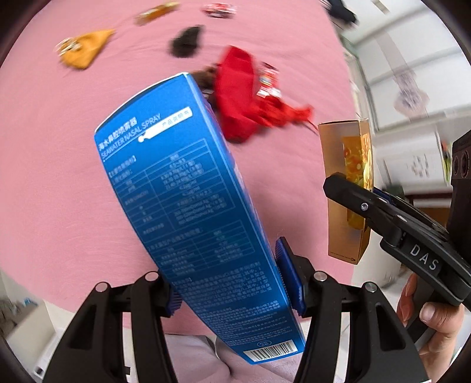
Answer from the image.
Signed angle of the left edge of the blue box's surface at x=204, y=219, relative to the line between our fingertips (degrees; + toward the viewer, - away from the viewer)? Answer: 0
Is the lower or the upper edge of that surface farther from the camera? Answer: lower
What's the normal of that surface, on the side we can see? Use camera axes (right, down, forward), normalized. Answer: [0.02, 0.22, -0.98]
